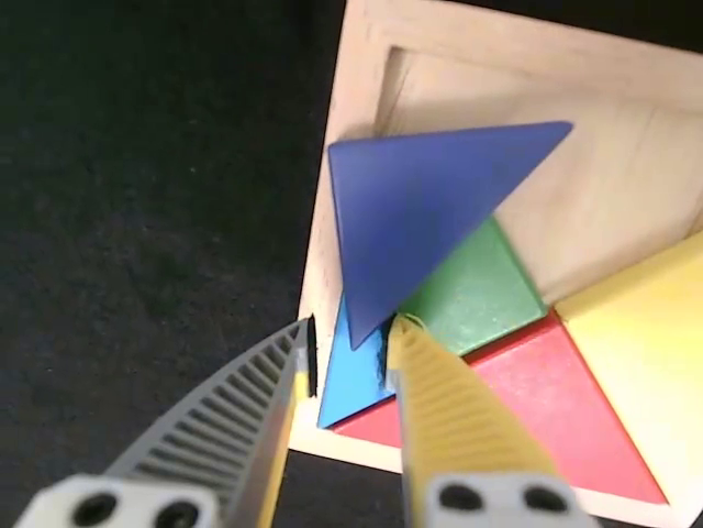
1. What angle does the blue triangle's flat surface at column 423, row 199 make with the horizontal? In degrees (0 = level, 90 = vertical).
8 deg
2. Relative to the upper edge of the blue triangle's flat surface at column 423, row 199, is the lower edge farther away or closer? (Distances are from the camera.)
farther away
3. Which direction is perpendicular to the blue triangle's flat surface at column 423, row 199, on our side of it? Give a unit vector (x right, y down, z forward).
x=0.05, y=0.40, z=-0.91
